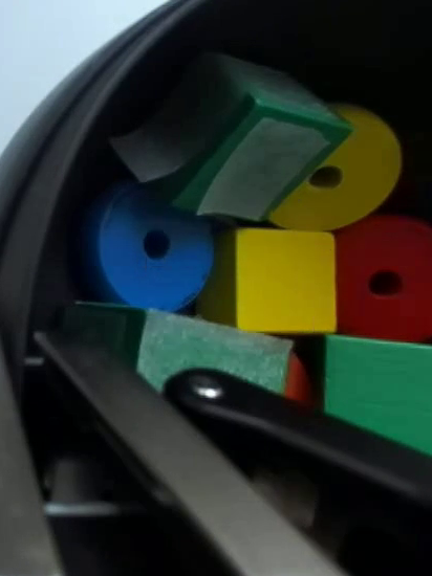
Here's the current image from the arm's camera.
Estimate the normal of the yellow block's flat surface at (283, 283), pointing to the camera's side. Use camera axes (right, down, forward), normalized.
[0.53, -0.07, -0.84]
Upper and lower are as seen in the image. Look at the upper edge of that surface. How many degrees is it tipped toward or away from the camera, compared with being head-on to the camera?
6 deg away
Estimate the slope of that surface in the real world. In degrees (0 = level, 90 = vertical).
24 deg
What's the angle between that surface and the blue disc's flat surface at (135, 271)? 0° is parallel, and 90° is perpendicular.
4 deg
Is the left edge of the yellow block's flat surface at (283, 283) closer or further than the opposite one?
closer
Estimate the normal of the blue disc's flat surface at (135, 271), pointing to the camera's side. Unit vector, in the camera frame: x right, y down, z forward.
[0.56, -0.01, -0.83]
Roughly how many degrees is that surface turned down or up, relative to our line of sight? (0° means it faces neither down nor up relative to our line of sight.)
2 deg up
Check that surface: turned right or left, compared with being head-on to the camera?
right
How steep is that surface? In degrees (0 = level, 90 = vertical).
21 deg
